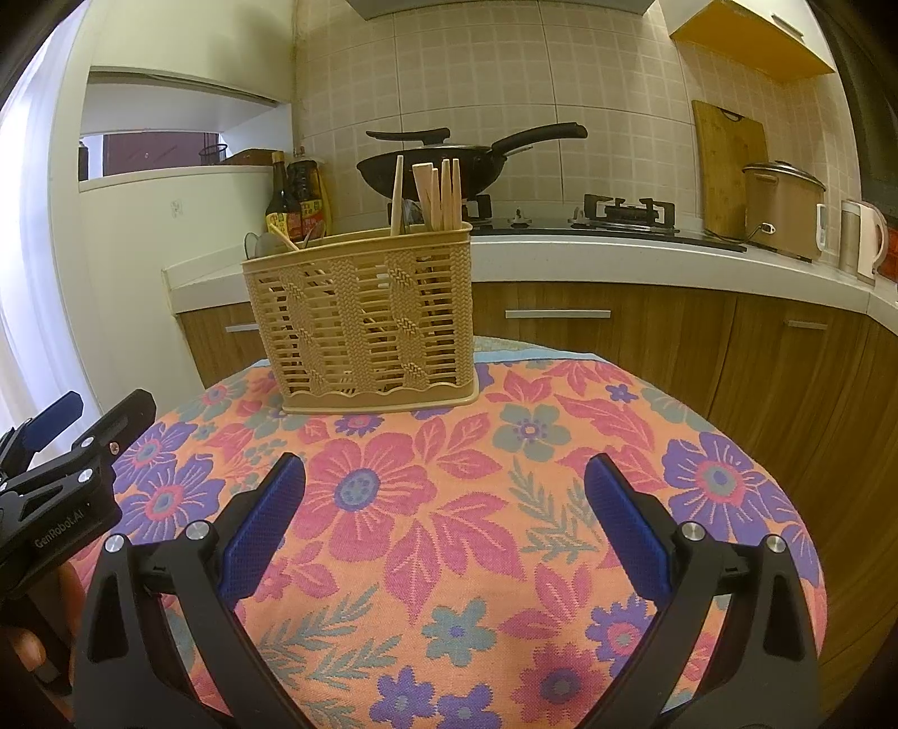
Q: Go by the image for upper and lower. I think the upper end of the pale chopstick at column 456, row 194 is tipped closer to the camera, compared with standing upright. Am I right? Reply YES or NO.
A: YES
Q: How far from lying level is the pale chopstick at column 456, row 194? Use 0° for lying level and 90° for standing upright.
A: 69°
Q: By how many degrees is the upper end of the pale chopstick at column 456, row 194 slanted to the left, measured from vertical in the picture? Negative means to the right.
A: 2
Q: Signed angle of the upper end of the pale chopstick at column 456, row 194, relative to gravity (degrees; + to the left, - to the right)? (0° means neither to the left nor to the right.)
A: -3
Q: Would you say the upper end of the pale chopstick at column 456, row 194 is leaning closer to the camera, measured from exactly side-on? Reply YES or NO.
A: YES
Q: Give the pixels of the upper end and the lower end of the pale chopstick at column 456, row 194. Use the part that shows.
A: column 455, row 158 and column 457, row 230
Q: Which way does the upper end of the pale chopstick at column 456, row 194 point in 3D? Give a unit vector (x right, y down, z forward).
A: x=-0.03, y=-0.65, z=-0.76
